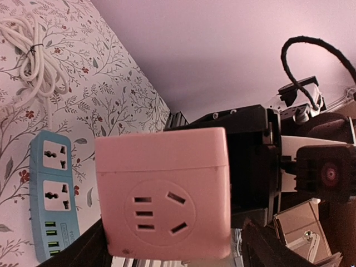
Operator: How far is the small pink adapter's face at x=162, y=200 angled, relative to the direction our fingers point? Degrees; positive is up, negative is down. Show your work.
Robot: Normal (right, down, forward): (-0.07, -0.05, -1.00)
Fingers: (0.00, -0.43, 0.90)
Result: 28
